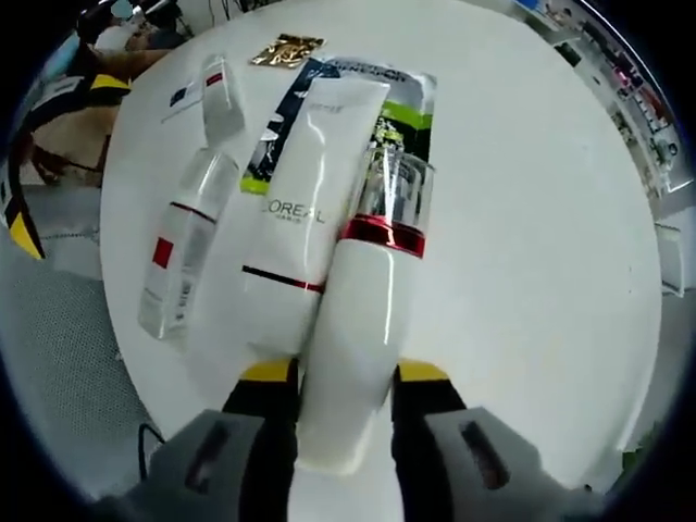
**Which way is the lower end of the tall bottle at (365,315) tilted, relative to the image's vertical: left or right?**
left

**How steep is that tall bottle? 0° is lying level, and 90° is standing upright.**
1°

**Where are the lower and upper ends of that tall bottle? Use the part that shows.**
(313,470) and (406,153)

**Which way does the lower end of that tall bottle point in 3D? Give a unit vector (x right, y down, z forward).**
[-0.28, 0.95, -0.13]

